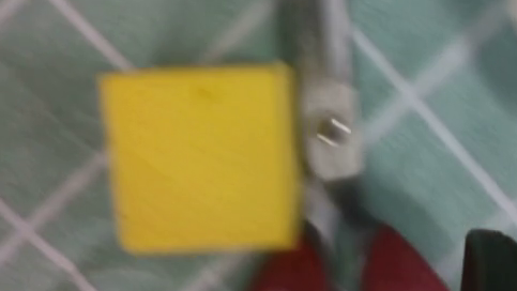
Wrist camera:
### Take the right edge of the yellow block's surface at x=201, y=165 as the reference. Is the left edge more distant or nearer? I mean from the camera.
more distant

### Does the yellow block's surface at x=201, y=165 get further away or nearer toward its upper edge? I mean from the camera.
nearer

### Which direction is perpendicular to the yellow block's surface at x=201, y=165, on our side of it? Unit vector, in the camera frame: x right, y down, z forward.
x=-0.15, y=0.13, z=-0.98

